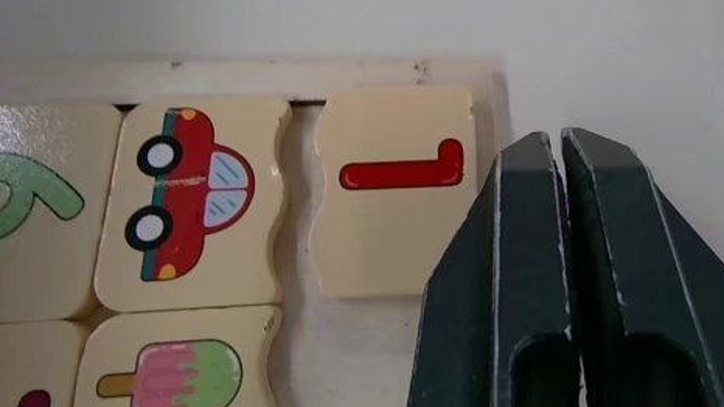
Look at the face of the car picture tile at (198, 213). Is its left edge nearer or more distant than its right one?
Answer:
More distant
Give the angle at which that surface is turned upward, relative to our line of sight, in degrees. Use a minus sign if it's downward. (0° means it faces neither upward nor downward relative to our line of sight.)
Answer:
15
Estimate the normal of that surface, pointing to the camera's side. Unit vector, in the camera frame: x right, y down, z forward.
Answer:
[-0.10, -0.25, -0.96]
